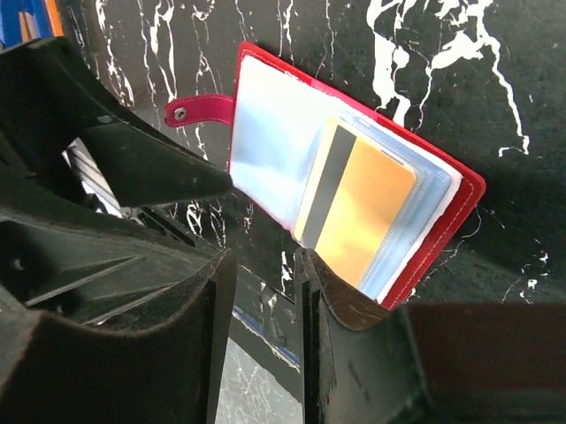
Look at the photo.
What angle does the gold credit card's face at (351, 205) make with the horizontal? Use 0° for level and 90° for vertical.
3°.
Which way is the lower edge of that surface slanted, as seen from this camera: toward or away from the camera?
Away from the camera.
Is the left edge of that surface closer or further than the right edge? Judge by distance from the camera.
Further.
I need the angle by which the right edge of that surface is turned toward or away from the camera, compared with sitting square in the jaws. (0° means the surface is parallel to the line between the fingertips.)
50° toward the camera.
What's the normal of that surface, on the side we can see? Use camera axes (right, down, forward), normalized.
(-0.75, 0.32, -0.58)
